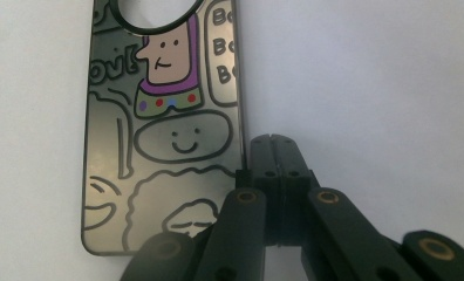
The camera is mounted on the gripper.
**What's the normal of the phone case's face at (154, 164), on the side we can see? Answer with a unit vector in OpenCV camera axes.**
x=-0.25, y=-0.13, z=-0.96

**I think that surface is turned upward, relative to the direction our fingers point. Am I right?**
yes

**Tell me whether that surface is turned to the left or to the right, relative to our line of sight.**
left

